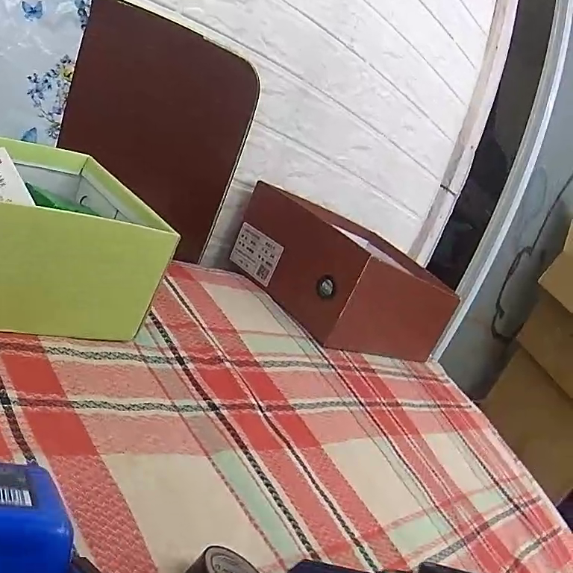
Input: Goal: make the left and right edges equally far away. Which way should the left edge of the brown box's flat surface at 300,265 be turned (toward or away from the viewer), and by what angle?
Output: Turn it toward the viewer by 36°
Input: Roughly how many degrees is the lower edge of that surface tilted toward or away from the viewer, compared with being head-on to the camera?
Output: Toward the viewer by 10°
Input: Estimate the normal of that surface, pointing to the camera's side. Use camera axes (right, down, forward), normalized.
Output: x=-0.61, y=-0.12, z=-0.79
